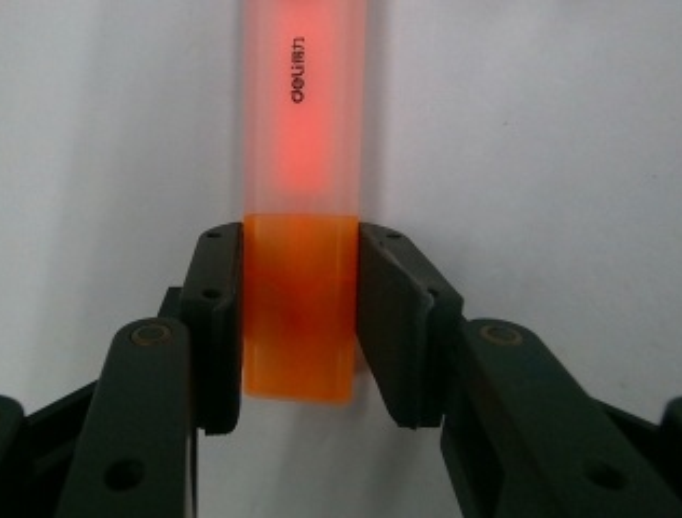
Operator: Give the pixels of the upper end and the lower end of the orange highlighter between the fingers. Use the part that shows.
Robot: (304, 0) and (298, 400)
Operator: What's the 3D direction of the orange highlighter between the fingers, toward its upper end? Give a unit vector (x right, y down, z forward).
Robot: x=0.03, y=-0.99, z=-0.16
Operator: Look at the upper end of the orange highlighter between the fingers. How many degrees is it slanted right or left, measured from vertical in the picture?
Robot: 1° right.
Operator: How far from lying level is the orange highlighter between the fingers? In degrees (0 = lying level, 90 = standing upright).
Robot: 2°.
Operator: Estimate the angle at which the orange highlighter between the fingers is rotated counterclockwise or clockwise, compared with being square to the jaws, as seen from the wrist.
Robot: 0°.
